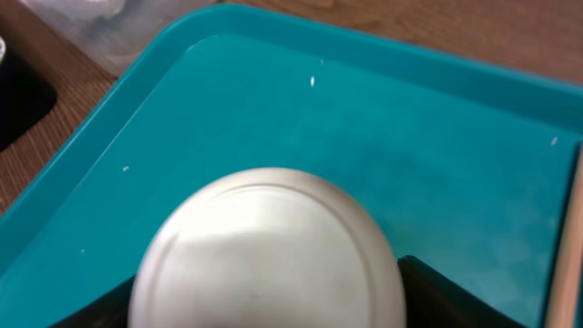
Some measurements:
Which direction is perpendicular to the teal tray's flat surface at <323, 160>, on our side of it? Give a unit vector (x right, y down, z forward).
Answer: x=-0.18, y=-0.41, z=-0.89
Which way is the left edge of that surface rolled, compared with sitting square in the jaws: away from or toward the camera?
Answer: Away
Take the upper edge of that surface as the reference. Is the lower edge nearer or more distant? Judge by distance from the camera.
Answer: Nearer
